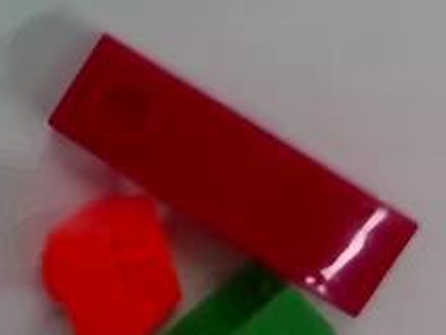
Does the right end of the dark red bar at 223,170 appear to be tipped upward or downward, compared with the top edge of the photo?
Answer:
down
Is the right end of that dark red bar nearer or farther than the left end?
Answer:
farther
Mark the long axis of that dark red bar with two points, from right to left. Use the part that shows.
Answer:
385,274 and 75,77
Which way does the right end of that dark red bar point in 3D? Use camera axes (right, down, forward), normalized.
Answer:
[0.82, 0.53, 0.22]
